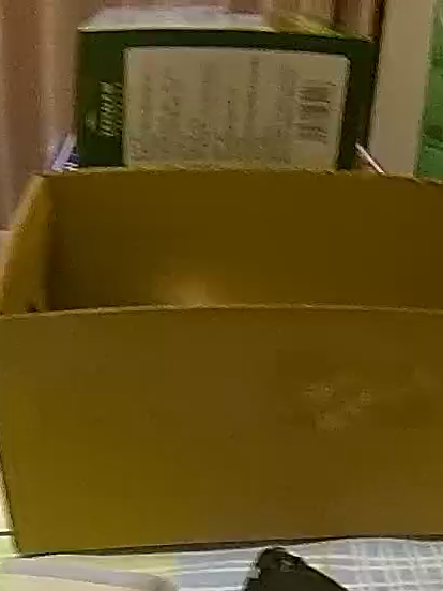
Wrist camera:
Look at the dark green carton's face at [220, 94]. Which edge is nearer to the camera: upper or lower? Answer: Upper.
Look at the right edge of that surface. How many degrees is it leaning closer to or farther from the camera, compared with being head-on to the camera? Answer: Farther by 4°.
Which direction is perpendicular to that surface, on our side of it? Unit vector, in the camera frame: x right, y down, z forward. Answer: [0.07, 0.41, -0.91]
